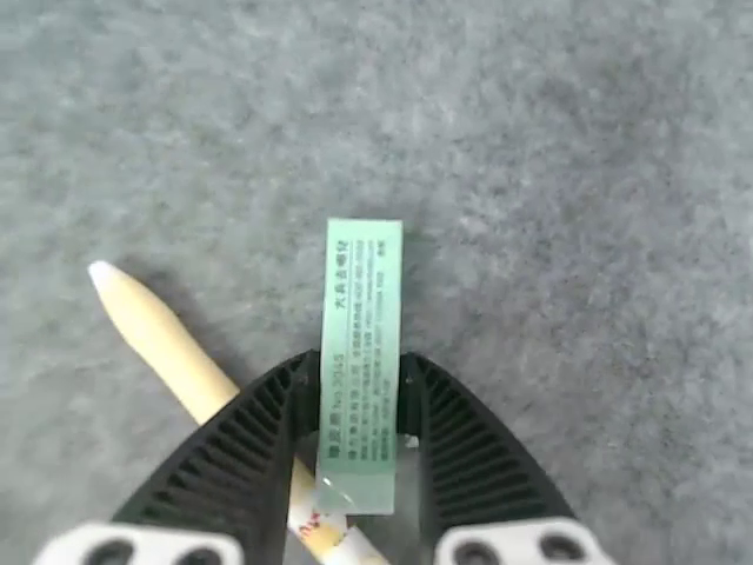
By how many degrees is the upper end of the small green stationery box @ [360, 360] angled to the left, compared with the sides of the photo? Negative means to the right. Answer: 0
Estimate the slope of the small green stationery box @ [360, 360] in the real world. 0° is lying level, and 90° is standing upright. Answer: 2 deg
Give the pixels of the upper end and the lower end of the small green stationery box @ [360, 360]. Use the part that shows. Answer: [360, 219] and [359, 513]
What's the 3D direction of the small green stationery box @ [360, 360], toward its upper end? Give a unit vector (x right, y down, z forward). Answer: x=0.00, y=-1.00, z=0.07
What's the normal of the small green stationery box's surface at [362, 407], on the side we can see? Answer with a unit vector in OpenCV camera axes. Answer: x=0.04, y=-0.10, z=-0.99
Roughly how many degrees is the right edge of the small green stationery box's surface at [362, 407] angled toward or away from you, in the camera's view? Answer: Away by 1 deg
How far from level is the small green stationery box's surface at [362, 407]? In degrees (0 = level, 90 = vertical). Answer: 5 deg
